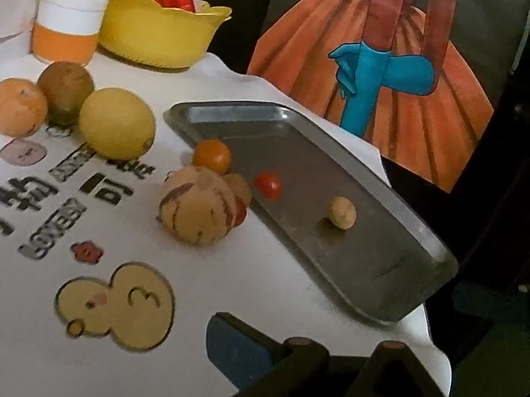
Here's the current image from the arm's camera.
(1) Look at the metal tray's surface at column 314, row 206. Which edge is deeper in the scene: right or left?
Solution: the right edge
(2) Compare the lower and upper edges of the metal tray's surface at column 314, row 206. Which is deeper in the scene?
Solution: the upper edge
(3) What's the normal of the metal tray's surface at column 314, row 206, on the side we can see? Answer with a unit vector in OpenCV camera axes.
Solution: [0.38, -0.78, -0.49]
